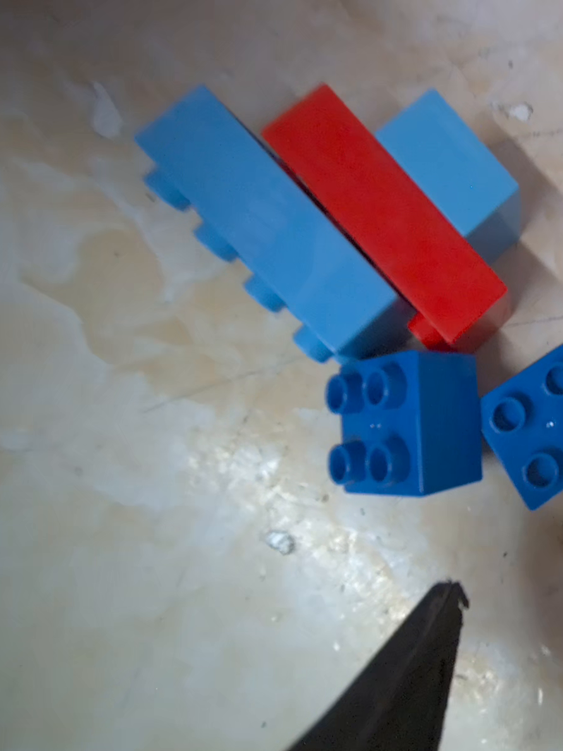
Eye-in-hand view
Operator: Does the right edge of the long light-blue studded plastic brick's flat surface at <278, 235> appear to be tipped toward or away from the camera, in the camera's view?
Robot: toward the camera
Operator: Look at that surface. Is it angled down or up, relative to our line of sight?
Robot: up
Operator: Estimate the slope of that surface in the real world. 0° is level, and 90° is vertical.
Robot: 1 degree
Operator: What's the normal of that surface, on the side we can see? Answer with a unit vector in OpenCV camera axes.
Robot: [-0.46, -0.08, -0.89]
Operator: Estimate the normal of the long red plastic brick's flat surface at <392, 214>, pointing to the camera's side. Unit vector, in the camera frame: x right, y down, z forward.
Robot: [-0.44, -0.08, -0.89]
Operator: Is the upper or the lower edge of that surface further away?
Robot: the upper edge
